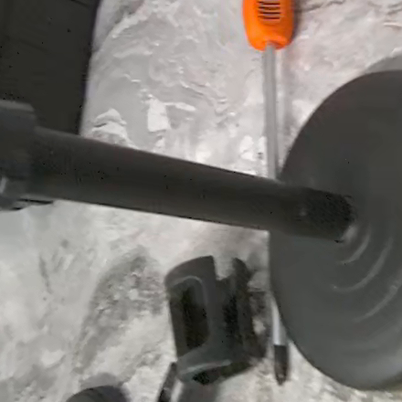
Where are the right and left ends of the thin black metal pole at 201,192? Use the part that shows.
351,222 and 29,159
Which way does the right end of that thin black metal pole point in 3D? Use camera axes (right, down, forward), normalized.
(0.83, 0.15, 0.54)
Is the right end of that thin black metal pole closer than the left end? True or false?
False.
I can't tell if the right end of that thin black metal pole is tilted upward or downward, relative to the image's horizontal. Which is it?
Downward.
